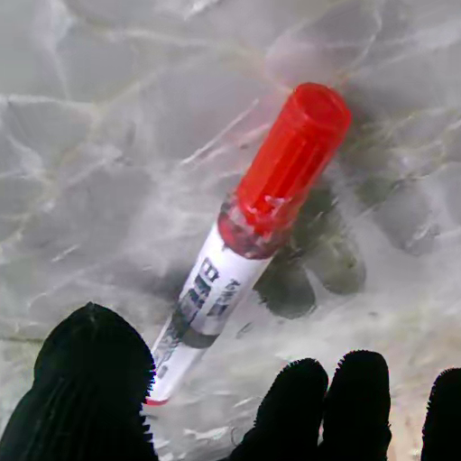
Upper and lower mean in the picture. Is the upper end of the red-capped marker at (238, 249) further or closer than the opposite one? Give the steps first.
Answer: Ends: upper (334, 91); lower (146, 402)
Axis, lower to upper (right, down, forward): x=0.34, y=-0.60, z=-0.73
Result: closer
